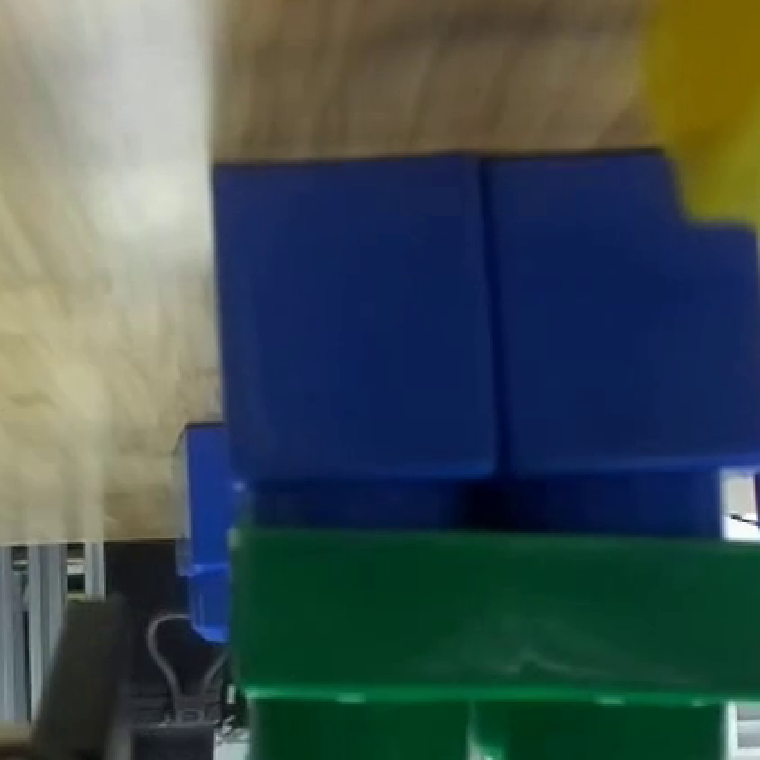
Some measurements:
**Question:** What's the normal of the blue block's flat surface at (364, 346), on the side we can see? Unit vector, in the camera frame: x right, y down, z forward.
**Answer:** (0.02, -0.17, -0.98)

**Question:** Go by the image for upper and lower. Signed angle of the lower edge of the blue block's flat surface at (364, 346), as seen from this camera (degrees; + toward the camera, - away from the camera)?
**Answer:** 11

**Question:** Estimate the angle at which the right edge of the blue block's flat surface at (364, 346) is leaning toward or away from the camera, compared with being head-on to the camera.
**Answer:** 1° away

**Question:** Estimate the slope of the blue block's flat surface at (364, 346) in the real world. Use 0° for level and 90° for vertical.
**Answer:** 90°

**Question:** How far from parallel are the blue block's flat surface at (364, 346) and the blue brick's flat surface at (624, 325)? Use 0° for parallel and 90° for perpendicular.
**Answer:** 2°

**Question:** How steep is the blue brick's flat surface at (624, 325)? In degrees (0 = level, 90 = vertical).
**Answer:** 89°

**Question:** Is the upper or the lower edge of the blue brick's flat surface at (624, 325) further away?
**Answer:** Upper

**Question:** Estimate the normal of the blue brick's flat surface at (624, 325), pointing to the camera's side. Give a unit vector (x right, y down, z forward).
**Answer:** (-0.01, -0.19, -0.98)

